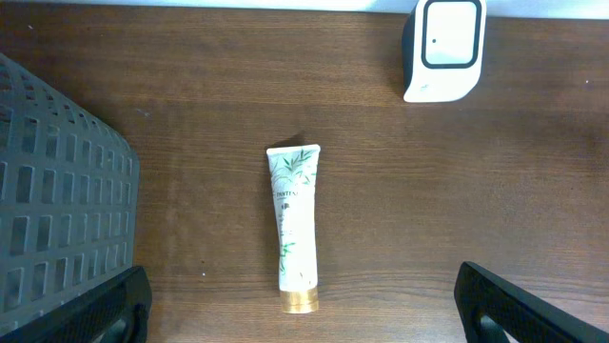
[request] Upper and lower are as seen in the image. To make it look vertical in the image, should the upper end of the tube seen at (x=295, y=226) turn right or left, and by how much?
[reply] turn it 2° right
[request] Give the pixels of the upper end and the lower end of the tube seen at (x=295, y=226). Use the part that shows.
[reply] (x=292, y=146) and (x=298, y=313)
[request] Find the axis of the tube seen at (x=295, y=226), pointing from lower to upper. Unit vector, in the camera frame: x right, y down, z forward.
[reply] (-0.05, -0.98, 0.20)
